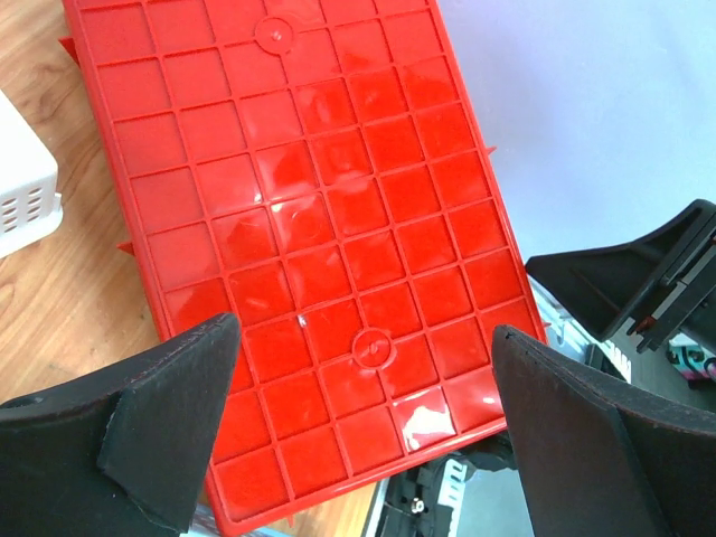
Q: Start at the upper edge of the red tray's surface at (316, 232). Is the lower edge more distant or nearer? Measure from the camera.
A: nearer
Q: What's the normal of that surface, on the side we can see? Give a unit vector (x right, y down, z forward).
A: x=0.18, y=-0.10, z=-0.98
